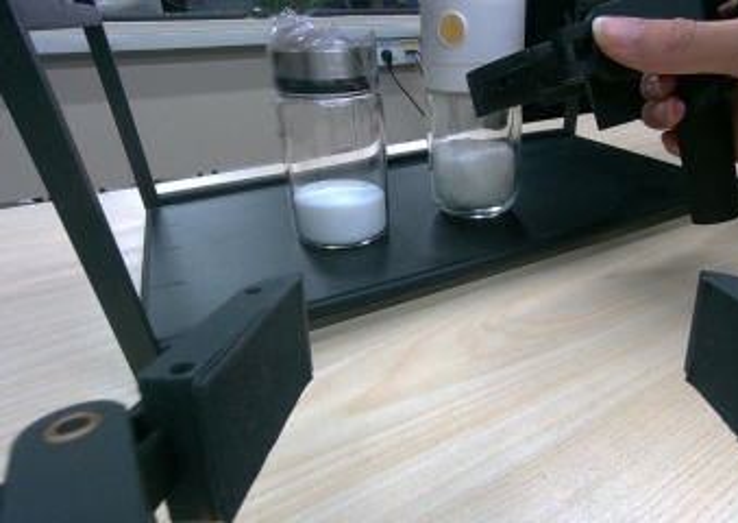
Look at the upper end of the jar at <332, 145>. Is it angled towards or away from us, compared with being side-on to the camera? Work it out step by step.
Ends: upper <319, 33>; lower <343, 246>
Axis, lower to upper (right, down, forward): (-0.08, -0.88, -0.46)
Result: Towards

